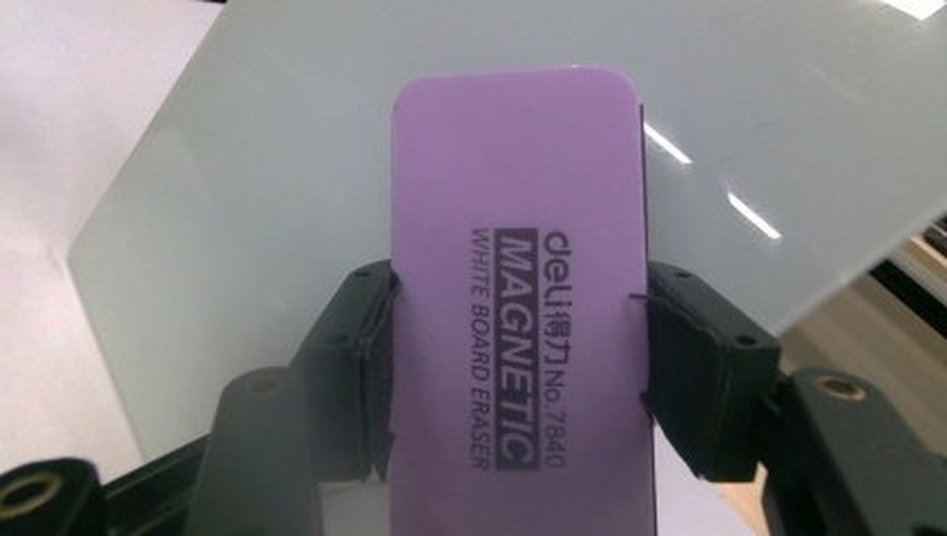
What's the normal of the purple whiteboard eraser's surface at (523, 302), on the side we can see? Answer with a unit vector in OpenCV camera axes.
x=-0.10, y=-0.12, z=-0.99
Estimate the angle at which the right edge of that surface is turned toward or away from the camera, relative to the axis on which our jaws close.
6 deg toward.
